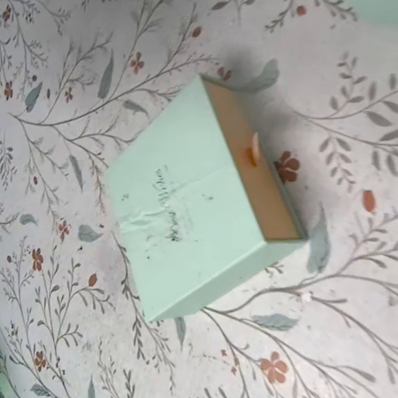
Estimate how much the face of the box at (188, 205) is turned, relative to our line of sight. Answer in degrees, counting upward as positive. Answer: 4
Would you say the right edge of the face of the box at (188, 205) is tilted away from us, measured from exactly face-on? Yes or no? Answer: No.
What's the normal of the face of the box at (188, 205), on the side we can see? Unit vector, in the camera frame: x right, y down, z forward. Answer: [-0.69, -0.06, -0.72]
